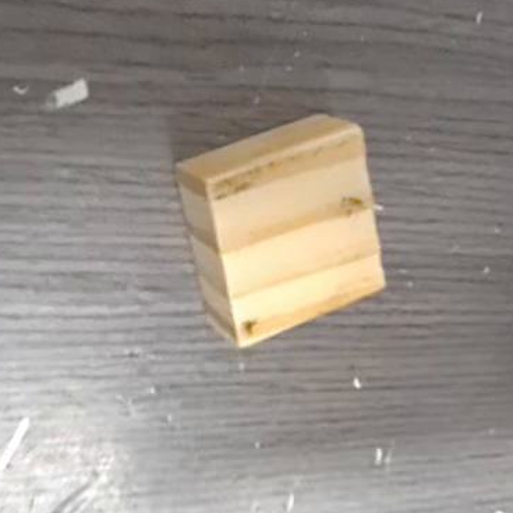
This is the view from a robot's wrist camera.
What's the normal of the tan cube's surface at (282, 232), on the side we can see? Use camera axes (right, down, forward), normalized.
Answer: [0.45, 0.25, -0.86]
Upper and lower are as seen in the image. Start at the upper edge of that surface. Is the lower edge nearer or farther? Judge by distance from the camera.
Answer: farther
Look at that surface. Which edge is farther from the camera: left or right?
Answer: the right edge
